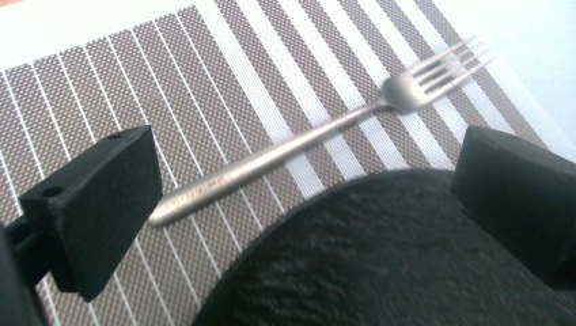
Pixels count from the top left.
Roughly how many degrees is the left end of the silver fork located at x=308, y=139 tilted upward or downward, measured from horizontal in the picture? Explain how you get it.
Ends: left x=147, y=219; right x=488, y=50
Result: down by 26°
